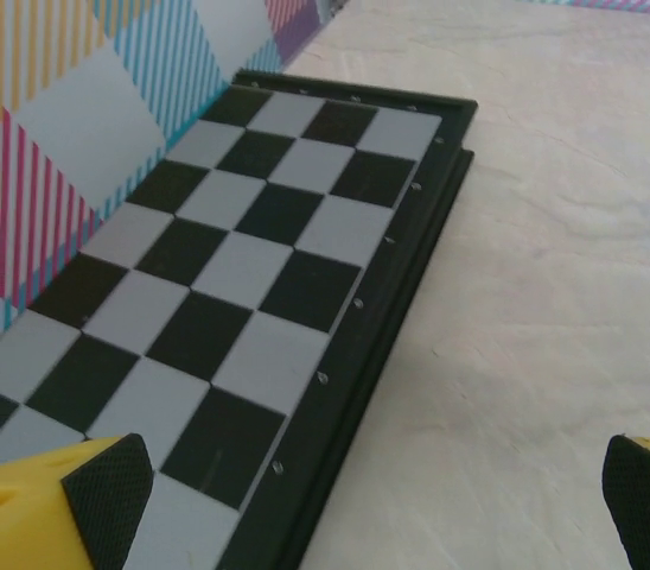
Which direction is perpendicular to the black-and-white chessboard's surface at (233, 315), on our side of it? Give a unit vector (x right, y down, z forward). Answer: [-0.20, -0.56, -0.81]
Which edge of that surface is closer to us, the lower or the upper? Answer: lower
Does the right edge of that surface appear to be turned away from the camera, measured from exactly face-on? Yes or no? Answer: no
